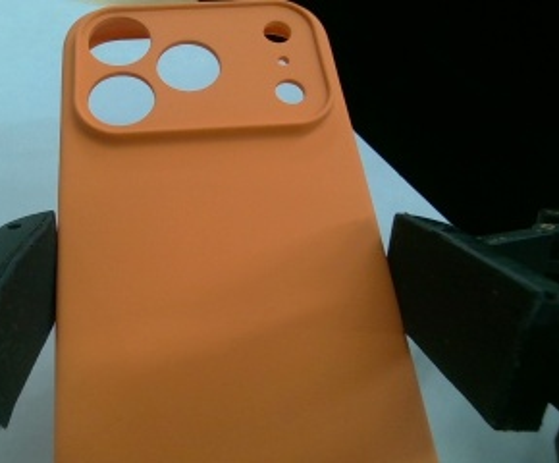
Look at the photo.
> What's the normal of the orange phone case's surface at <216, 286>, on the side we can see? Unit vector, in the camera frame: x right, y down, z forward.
(0.24, -0.23, -0.94)
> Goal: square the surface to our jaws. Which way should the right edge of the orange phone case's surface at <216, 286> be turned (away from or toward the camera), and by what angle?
turn it 1° toward the camera
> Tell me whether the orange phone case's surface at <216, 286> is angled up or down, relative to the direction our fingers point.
up
